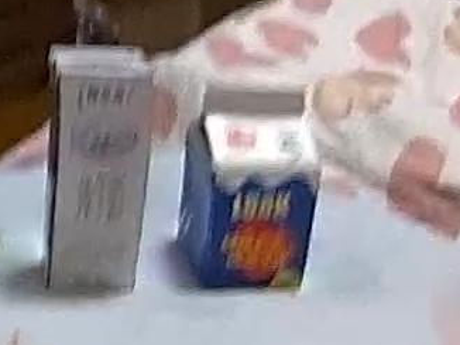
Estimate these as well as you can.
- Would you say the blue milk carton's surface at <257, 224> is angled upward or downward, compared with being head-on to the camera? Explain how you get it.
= Normal (right, down, forward): (0.29, 0.36, -0.89)
Result: Down.
